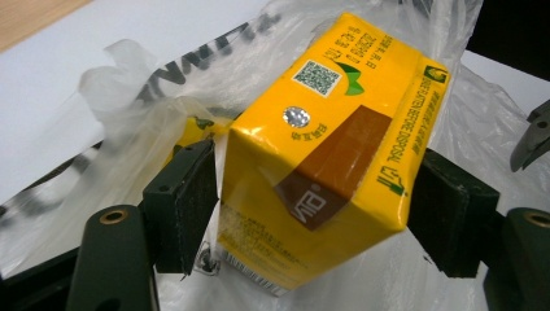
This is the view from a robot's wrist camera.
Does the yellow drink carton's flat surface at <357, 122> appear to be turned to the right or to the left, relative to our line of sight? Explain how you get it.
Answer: Normal (right, down, forward): (0.16, -0.51, -0.85)
Result: to the right
